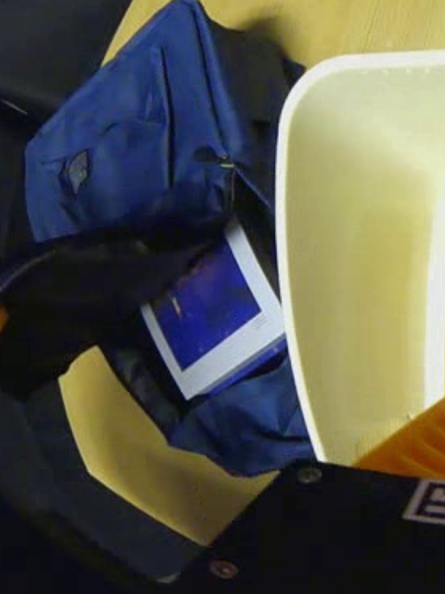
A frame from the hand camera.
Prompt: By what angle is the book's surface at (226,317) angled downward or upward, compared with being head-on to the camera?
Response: downward by 5°

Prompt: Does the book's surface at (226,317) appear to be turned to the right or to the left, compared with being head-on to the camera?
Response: to the left

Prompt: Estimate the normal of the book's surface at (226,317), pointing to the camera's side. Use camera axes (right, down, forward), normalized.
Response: (-0.69, 0.02, -0.72)

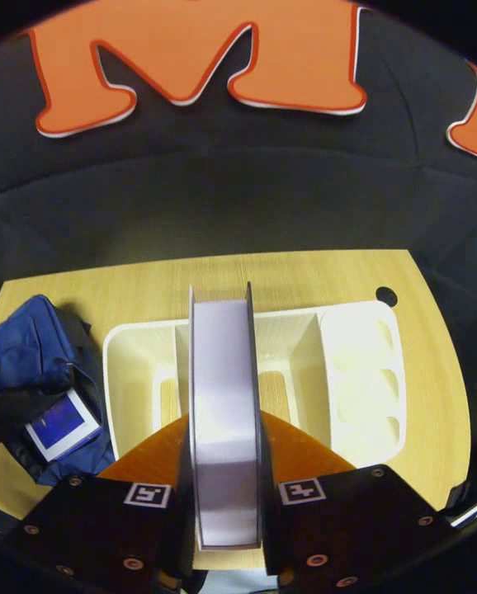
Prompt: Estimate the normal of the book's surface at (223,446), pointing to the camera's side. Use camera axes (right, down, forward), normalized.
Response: (0.06, -0.49, -0.87)

